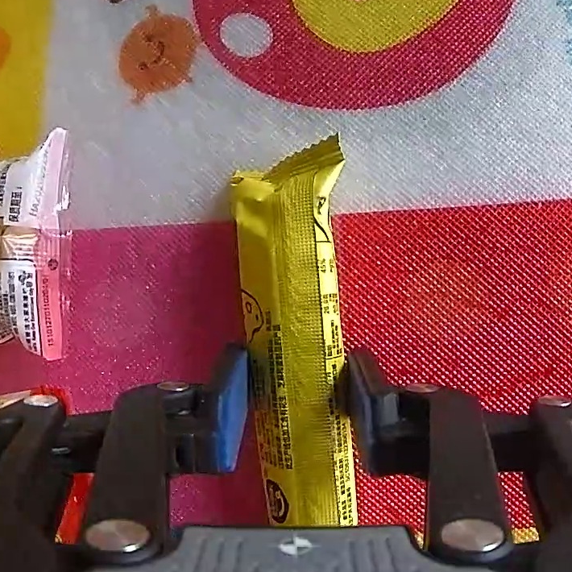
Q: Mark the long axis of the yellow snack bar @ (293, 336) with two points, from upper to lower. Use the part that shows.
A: (273, 141) and (313, 529)
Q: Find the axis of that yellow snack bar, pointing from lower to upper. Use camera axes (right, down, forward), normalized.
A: (-0.10, -0.99, 0.04)
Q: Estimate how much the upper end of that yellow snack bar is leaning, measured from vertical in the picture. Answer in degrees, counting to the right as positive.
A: -6
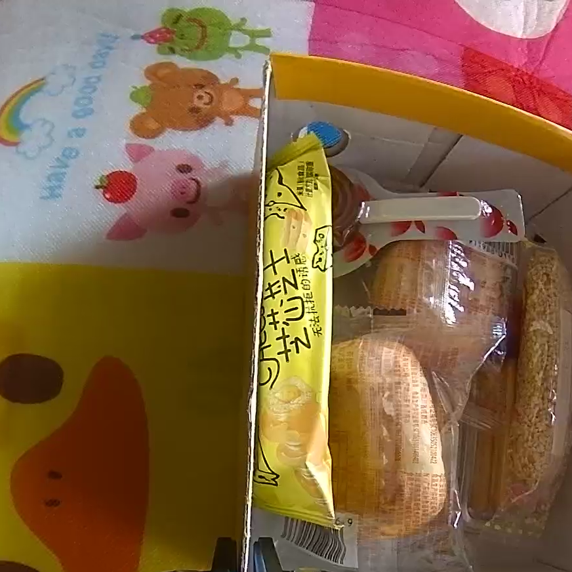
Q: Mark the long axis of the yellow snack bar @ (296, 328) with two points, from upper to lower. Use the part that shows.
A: (299, 134) and (286, 523)
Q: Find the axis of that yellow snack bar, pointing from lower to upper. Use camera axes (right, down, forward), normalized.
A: (0.04, -0.91, 0.42)
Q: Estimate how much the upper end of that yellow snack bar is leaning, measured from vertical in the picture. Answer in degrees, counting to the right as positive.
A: 2
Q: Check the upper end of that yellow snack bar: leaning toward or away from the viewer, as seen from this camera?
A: away
